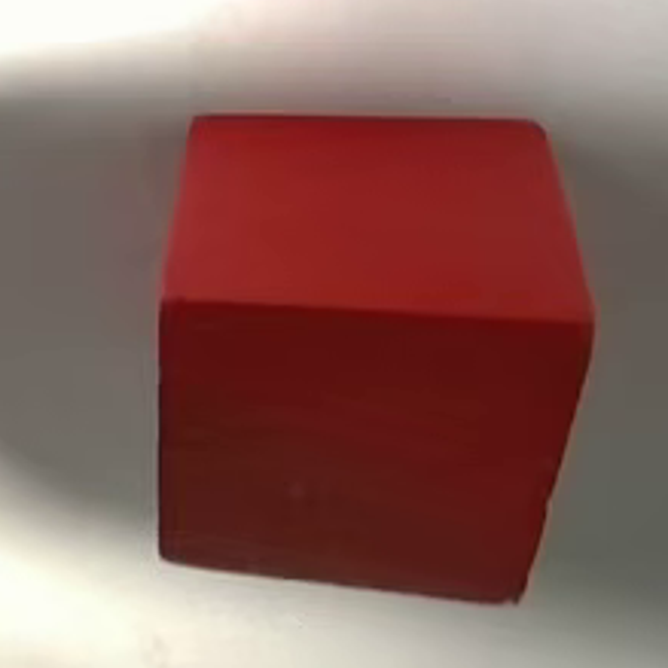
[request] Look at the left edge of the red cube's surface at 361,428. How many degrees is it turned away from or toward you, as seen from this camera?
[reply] 1 deg toward me
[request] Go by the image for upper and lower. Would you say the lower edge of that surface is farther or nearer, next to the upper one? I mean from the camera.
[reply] farther
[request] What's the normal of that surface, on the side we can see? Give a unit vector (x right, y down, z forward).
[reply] x=0.00, y=0.56, z=-0.83
